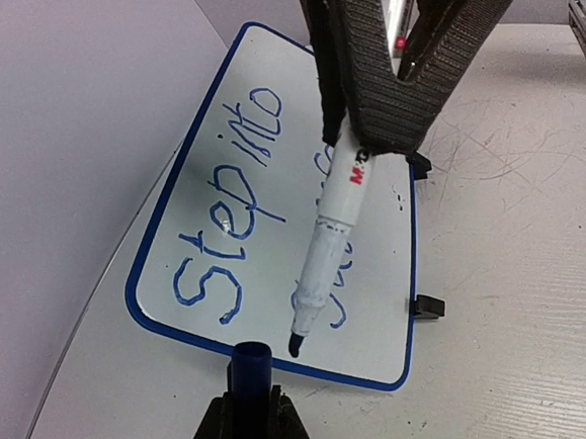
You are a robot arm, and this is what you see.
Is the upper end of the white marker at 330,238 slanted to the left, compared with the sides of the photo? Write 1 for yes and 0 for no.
0

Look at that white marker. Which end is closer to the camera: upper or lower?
Upper.

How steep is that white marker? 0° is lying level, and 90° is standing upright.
30 deg.

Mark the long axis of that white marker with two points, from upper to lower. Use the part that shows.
362,118 and 291,356

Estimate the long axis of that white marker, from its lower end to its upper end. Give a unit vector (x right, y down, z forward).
(0.26, -0.96, -0.12)

